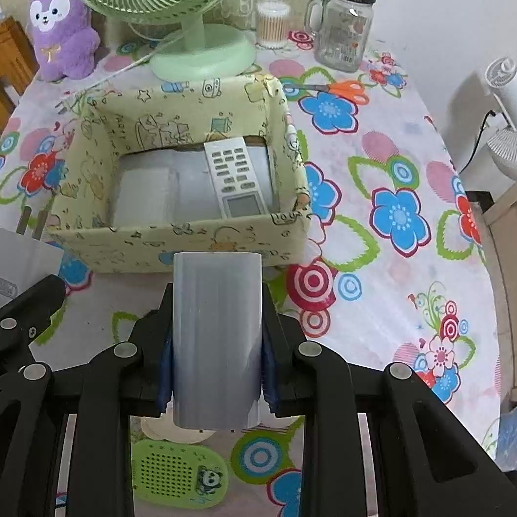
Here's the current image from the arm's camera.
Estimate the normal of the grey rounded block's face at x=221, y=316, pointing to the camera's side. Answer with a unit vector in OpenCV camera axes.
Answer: x=0.31, y=-0.15, z=-0.94
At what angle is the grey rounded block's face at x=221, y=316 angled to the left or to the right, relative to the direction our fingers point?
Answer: To the right by 11 deg.
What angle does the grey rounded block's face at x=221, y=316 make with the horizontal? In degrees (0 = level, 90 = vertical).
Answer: 18 deg.
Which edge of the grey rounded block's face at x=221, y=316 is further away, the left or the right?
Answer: The right edge.
